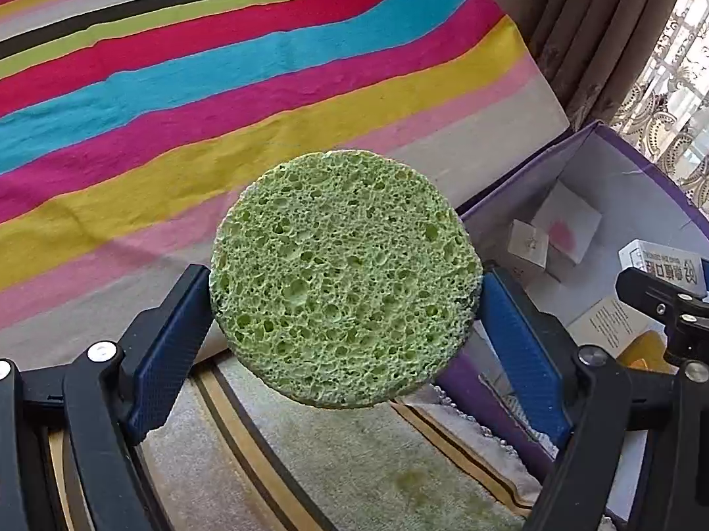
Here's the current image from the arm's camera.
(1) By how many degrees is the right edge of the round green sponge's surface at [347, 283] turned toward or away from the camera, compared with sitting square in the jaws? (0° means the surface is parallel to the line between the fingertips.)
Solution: away from the camera by 3 degrees
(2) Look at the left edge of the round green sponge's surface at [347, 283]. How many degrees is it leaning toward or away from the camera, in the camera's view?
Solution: toward the camera by 4 degrees
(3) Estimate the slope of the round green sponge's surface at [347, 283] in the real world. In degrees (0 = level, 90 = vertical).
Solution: 15 degrees
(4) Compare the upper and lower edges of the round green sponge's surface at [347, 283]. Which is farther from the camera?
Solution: the upper edge
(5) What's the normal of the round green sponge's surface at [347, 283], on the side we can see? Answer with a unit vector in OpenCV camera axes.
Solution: [0.08, -0.29, -0.95]
